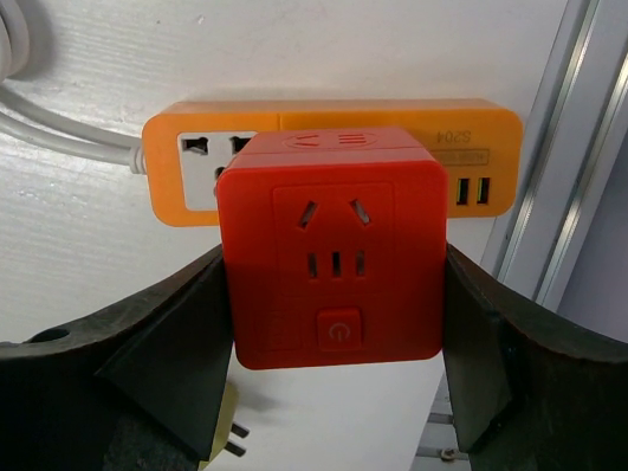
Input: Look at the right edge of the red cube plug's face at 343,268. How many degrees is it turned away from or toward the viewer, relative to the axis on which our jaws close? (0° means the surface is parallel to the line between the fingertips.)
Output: away by 6 deg
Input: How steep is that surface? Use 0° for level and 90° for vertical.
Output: 6 deg
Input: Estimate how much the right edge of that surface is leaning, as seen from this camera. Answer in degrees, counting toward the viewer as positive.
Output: -4
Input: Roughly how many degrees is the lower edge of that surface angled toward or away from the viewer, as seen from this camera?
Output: away by 22 deg
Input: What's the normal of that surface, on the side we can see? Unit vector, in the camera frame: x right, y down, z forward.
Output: x=0.01, y=0.31, z=-0.95
